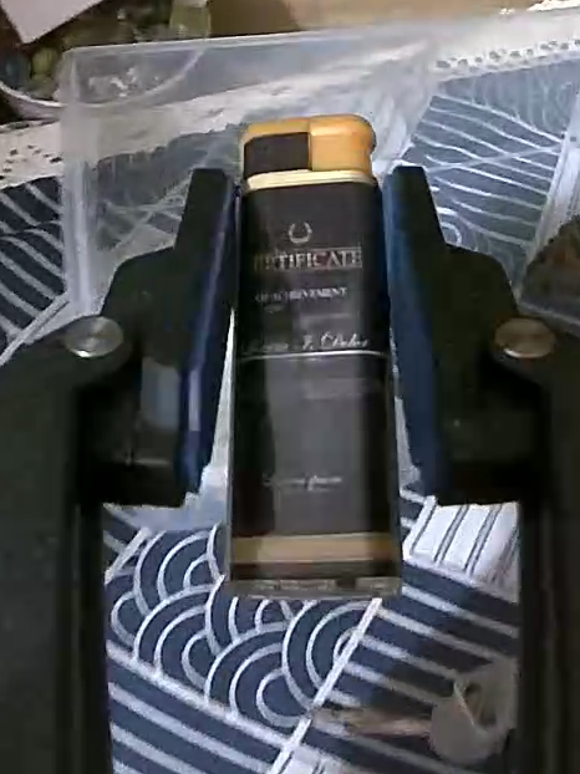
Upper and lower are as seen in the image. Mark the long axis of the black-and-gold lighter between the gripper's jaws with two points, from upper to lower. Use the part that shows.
(313, 115) and (310, 597)

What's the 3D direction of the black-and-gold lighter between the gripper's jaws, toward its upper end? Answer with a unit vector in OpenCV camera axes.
[0.02, -0.97, 0.26]

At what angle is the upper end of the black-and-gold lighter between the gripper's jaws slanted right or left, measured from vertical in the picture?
0°

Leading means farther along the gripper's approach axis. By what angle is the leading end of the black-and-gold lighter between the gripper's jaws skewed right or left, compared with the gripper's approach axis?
right by 1°

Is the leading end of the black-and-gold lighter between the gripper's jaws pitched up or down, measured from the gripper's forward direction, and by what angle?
up by 31°

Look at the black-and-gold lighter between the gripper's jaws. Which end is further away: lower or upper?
upper

